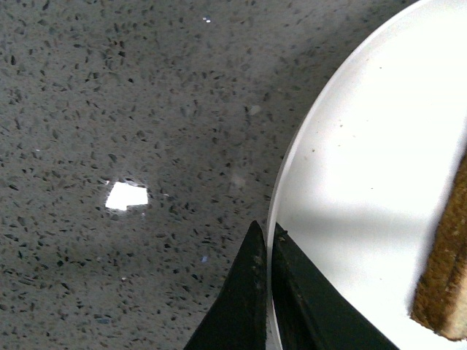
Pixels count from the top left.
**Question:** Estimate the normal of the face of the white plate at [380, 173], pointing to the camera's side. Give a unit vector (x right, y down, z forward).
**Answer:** [0.23, 0.12, -0.97]

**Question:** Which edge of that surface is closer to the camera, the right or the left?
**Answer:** left

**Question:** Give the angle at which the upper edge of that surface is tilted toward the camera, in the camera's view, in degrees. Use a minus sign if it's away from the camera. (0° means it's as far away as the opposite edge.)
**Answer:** 9

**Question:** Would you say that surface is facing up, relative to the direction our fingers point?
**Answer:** yes

